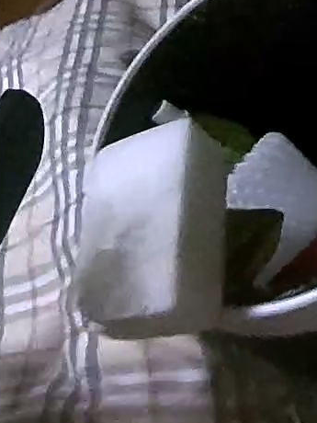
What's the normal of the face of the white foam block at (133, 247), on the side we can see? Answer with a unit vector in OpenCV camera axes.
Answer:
(-0.63, -0.33, -0.70)
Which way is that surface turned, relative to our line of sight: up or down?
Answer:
up
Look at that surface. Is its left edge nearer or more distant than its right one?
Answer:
more distant
